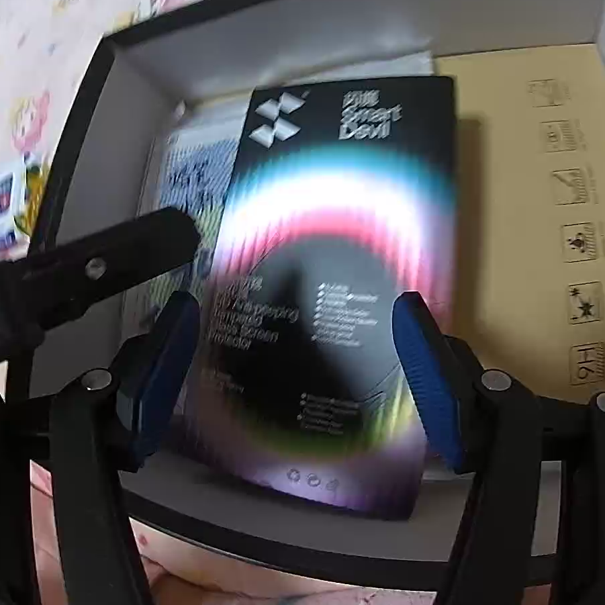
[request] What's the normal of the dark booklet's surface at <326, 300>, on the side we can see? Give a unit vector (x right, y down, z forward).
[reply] x=-0.35, y=-0.12, z=-0.93
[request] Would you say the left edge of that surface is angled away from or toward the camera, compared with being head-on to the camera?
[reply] Away
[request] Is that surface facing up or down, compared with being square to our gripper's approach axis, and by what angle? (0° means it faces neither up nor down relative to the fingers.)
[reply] Up by 38 deg
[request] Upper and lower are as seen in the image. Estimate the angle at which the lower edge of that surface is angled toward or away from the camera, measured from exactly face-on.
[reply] Toward by 7 deg
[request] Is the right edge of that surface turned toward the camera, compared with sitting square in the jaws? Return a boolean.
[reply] True
